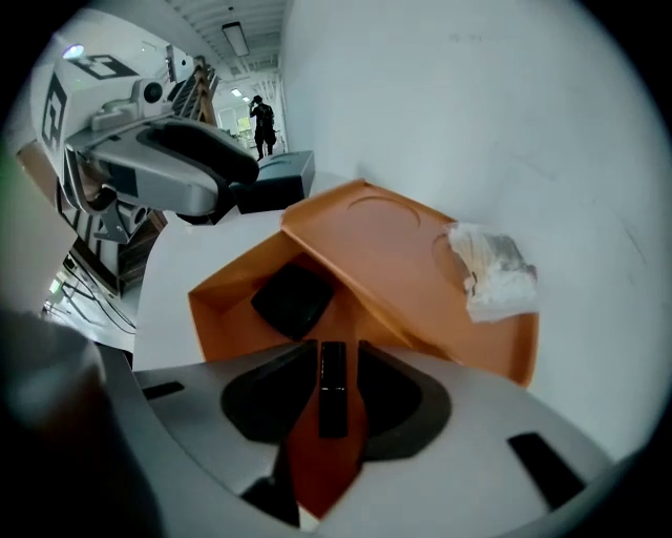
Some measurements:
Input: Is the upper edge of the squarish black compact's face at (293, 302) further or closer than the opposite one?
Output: further
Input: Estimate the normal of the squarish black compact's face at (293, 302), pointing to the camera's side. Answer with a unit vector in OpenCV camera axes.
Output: (-0.03, -0.57, -0.82)
